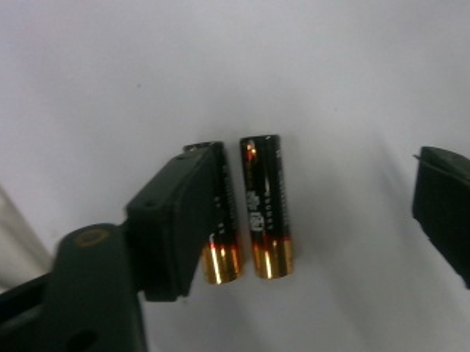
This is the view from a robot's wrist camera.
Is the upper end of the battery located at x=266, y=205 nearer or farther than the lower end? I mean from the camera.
nearer
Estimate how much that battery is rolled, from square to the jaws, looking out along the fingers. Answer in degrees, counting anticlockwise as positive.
7
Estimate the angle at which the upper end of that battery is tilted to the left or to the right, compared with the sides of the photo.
left by 7 deg
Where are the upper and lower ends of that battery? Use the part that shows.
x=258, y=136 and x=276, y=278
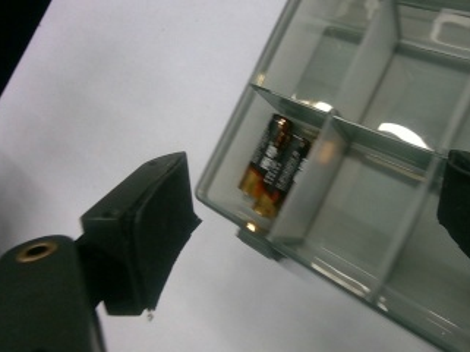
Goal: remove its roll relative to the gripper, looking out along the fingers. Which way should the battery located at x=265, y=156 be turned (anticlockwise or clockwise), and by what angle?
turn it anticlockwise by 29 deg
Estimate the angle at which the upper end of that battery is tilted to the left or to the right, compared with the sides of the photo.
right by 29 deg
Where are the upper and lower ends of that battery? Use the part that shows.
x=286, y=118 and x=244, y=194
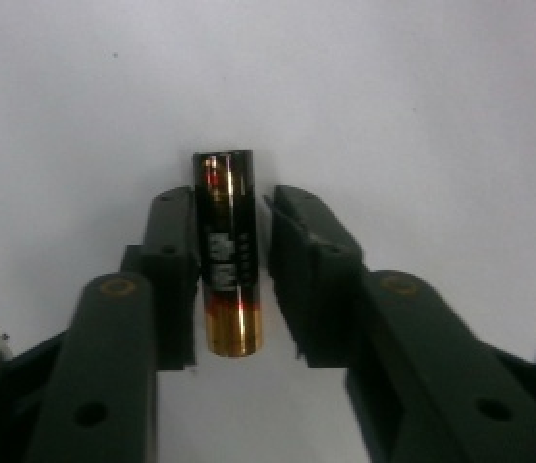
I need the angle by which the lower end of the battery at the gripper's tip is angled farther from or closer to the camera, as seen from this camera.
farther by 15 deg
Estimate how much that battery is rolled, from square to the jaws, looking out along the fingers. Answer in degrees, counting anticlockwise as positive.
4
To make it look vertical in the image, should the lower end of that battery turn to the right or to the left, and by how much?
turn it left by 3 deg
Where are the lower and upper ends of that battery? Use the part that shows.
x=234, y=356 and x=223, y=151
